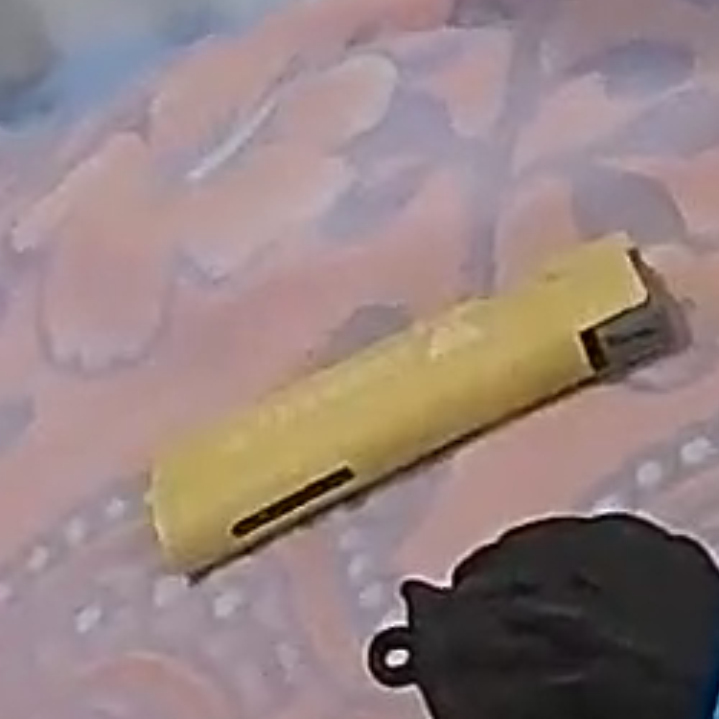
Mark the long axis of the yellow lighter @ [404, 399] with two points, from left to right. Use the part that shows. [149, 531] and [666, 276]
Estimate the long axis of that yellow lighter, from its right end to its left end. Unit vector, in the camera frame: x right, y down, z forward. [-0.90, 0.42, 0.09]
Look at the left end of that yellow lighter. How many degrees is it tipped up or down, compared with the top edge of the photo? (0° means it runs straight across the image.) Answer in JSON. {"direction": "down", "degrees": 26}
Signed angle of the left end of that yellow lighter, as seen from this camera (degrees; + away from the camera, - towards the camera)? 4
